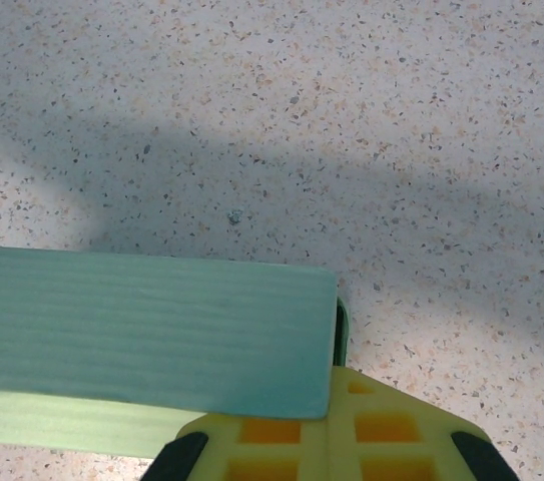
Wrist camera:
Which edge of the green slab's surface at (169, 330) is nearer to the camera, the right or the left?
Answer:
Right.
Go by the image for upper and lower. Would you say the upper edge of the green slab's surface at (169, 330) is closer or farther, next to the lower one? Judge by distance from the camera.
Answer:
Farther.
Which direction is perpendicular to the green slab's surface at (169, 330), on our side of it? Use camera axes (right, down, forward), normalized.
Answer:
(-0.08, -0.69, -0.72)
